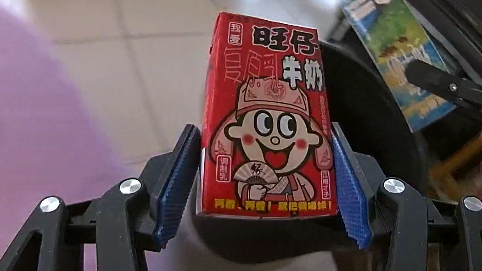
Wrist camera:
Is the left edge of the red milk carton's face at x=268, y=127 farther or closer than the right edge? closer
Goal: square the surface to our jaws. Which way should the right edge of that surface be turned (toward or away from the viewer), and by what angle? turn it toward the viewer by 10°
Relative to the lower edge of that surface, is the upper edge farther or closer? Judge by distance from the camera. farther
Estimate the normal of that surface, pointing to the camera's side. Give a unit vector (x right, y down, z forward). [0.14, -0.30, -0.94]
